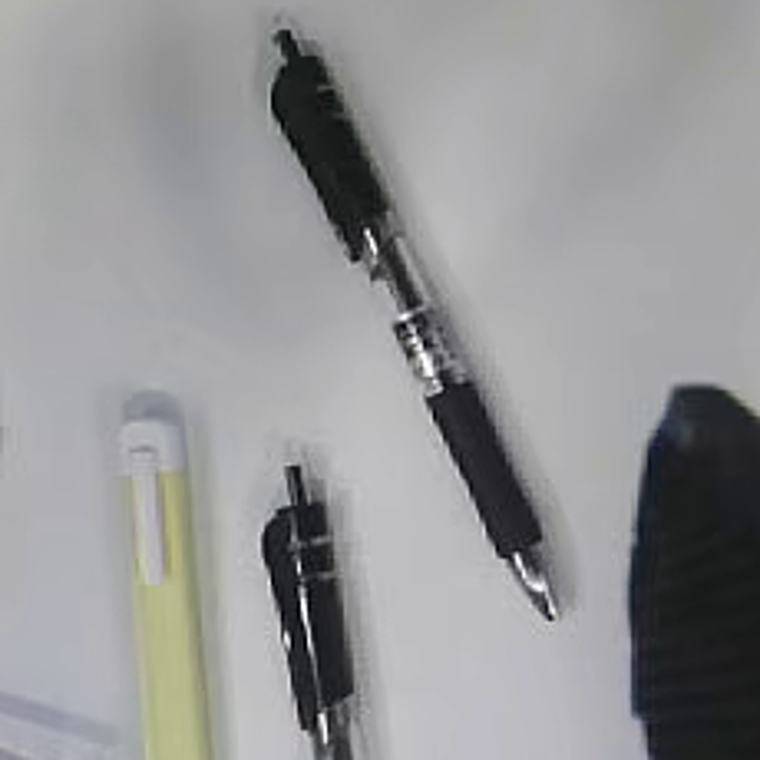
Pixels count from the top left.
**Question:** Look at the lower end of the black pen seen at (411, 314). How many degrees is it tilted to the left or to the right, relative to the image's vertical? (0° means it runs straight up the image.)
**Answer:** To the right by 26 deg.

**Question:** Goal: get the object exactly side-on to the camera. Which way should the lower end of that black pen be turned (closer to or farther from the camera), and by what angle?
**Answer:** Turn it farther from the camera by 7 deg.

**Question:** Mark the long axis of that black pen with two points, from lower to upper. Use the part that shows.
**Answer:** (558, 615) and (274, 33)

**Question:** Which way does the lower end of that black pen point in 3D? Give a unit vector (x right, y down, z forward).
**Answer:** [0.43, 0.90, -0.09]

